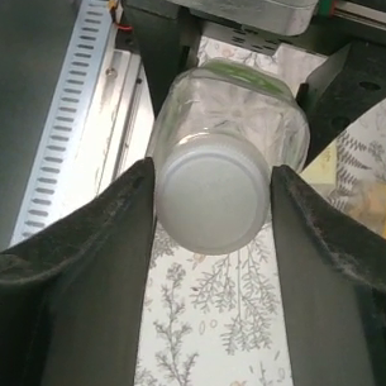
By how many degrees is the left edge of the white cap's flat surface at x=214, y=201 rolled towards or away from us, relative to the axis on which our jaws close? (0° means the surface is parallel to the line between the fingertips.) 1 degree away from us
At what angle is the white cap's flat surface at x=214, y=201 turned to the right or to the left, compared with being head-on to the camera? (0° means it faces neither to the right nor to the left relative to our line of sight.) 1 degree to the left
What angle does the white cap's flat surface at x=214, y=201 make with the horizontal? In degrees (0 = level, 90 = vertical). 33 degrees
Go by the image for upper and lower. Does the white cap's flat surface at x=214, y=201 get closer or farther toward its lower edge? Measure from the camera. farther
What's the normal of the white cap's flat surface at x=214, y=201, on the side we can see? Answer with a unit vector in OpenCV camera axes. [-0.06, 0.35, -0.94]
